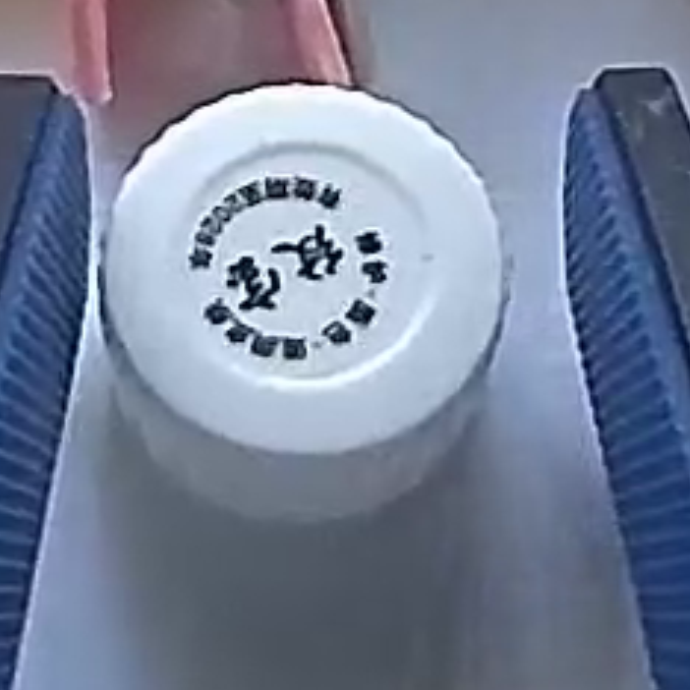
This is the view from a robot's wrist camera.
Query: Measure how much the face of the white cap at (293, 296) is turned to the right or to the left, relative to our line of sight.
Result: right by 2 deg
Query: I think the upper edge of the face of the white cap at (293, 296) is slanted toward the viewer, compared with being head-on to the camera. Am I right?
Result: no
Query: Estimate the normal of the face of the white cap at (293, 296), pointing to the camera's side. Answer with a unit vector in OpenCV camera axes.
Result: x=0.06, y=-0.28, z=-0.96
